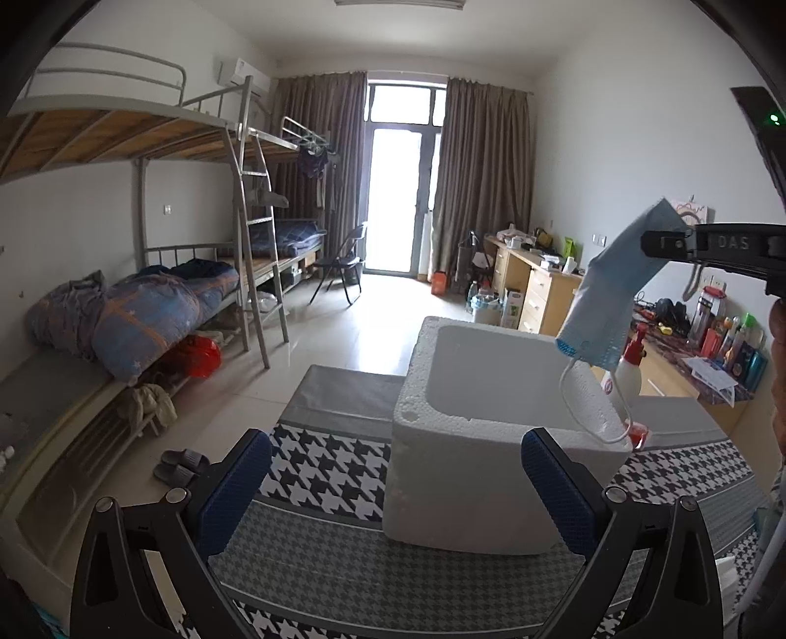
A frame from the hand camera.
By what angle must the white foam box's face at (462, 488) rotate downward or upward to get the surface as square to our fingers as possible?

Turn it 11° upward.

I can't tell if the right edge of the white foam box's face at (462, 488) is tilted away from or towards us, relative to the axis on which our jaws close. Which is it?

Towards us.

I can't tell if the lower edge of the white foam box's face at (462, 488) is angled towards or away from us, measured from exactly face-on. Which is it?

Away from us.

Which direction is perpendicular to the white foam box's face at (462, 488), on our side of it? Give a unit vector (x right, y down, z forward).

(-0.21, 0.37, -0.91)

